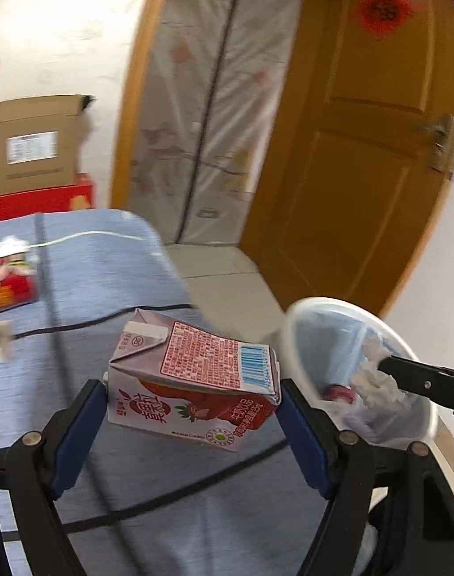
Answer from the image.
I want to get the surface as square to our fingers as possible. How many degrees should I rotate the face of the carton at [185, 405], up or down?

turn it 18° up

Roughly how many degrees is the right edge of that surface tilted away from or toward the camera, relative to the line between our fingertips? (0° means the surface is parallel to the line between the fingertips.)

3° toward

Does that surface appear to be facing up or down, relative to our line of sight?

down

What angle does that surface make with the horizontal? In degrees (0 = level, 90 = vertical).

85°

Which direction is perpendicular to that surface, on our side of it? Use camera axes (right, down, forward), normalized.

(0.06, 0.48, -0.87)

